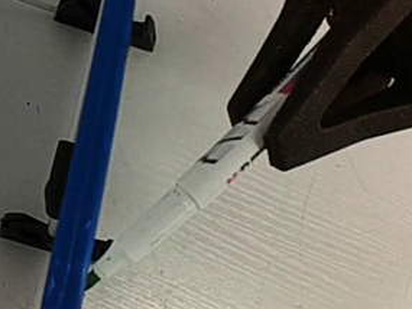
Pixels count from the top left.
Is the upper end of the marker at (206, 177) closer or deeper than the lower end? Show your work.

Ends: upper (315, 58); lower (88, 287)
Axis, lower to upper (right, down, forward): x=0.69, y=-0.69, z=0.21
Result: Deeper.

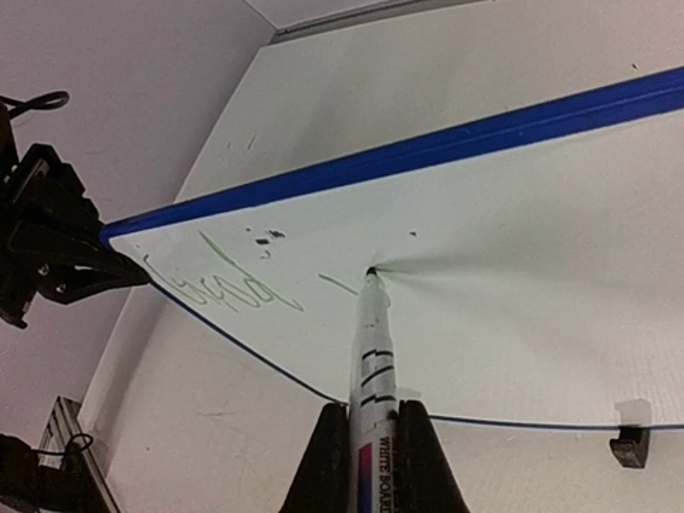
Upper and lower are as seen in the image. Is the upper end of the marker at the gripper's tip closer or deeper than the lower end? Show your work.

Ends: upper (371, 268); lower (375, 512)
Axis, lower to upper (right, down, forward): x=0.05, y=-0.42, z=0.91
Result: Deeper.

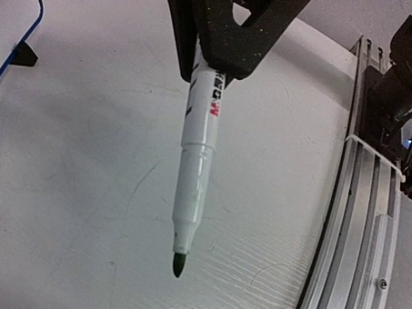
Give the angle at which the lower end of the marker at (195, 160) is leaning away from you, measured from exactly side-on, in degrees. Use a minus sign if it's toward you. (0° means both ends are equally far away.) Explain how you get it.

Ends: lower (177, 276); upper (213, 43)
Axis, upper to lower (right, down, forward): x=-0.14, y=0.96, z=-0.24
Result: -15

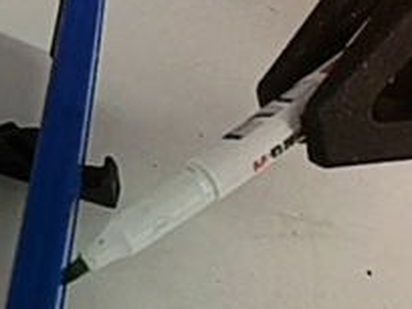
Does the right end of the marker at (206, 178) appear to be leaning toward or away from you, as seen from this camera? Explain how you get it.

Ends: right (344, 71); left (66, 282)
Axis, left to right (right, down, forward): x=0.75, y=-0.56, z=0.35
Result: Away.

